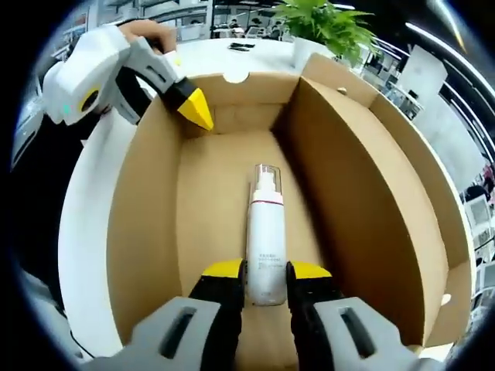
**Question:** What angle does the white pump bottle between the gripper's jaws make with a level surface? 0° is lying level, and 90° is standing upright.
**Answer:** 1 degree

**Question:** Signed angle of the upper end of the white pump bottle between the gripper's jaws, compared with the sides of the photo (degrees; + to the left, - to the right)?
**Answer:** 0

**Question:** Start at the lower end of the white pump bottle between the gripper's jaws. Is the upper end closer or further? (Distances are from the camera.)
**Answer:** Further

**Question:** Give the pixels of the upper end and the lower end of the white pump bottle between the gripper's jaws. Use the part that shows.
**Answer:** x=265, y=164 and x=266, y=305

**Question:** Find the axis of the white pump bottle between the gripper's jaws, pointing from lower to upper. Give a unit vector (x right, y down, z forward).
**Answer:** (0.05, -0.83, 0.55)

